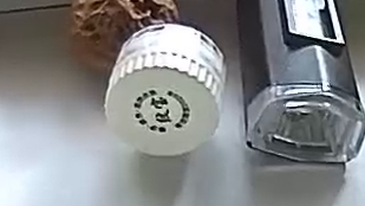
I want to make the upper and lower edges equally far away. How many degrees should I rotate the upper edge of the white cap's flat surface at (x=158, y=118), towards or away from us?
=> Turn it 38 degrees away from us
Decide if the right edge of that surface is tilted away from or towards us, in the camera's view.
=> Towards us
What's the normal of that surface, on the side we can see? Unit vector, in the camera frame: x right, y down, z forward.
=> x=-0.11, y=0.59, z=-0.80
